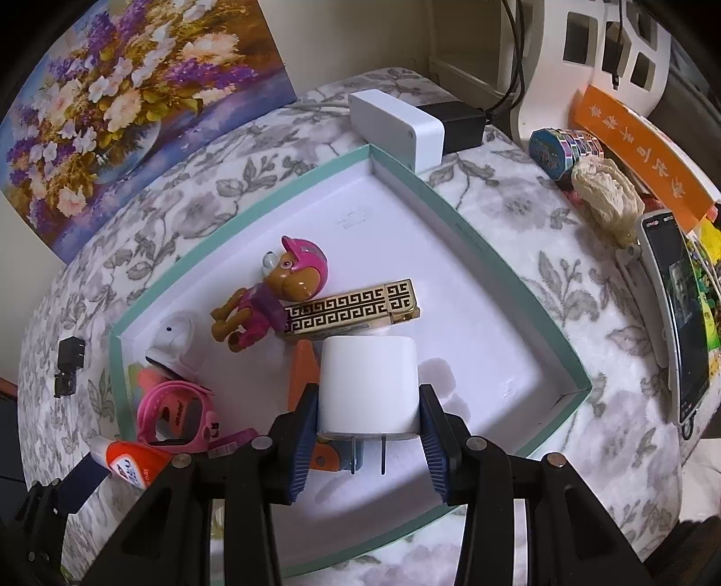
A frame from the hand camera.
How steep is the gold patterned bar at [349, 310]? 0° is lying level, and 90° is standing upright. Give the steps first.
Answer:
Ends: right [416, 294]; left [282, 328]
Axis, left to right (right, down, forward): [0.97, -0.25, -0.07]
Up: [-0.17, -0.43, -0.89]
Result: 1 degree
